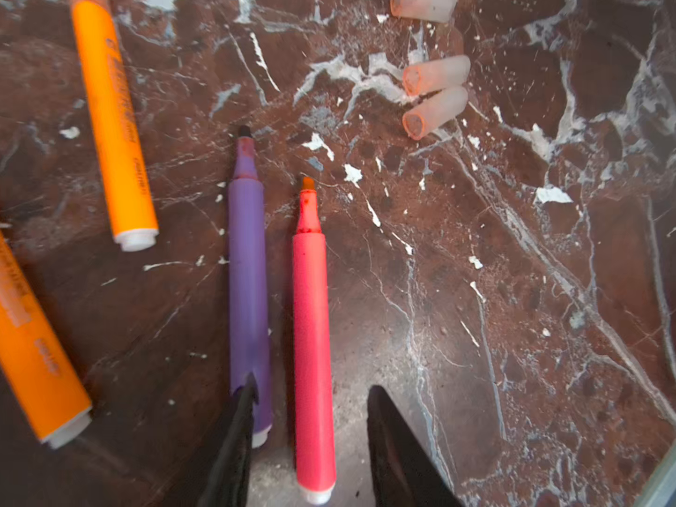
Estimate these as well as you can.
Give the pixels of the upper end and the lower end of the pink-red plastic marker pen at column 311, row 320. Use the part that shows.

column 305, row 177 and column 318, row 504

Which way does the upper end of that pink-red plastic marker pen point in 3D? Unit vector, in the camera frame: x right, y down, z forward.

(-0.06, -0.99, 0.09)

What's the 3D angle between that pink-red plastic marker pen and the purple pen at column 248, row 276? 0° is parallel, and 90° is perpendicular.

1 degree

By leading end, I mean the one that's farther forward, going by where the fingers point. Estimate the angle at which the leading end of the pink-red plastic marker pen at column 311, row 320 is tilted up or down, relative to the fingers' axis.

up by 53 degrees

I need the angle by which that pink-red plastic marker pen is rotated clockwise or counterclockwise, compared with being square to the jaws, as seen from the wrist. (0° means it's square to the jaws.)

counterclockwise by 3 degrees

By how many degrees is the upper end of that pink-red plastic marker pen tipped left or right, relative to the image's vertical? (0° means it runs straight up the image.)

left by 2 degrees

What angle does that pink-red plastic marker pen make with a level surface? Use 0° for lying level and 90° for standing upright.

1 degree

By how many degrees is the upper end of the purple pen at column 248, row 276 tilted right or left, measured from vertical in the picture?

left by 2 degrees

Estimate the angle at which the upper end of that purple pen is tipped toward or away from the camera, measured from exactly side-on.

away by 2 degrees

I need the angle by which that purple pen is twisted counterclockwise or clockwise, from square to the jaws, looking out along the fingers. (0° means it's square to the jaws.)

counterclockwise by 4 degrees

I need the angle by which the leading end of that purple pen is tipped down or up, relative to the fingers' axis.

up by 53 degrees

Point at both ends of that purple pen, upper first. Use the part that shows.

column 244, row 125 and column 254, row 447

